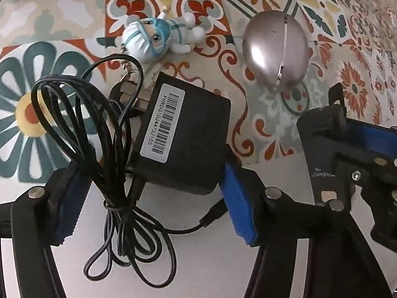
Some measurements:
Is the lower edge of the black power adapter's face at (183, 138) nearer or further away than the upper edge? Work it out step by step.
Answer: Normal (right, down, forward): [0.32, -0.17, -0.93]
Result: Nearer.
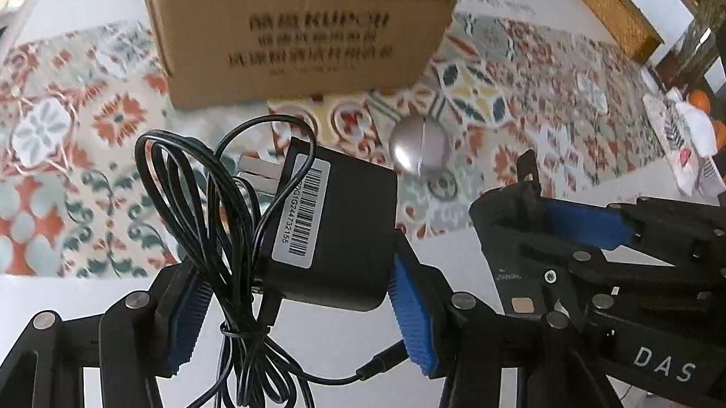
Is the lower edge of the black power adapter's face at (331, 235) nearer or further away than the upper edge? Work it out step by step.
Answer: Normal (right, down, forward): [0.38, -0.36, -0.85]
Result: Nearer.
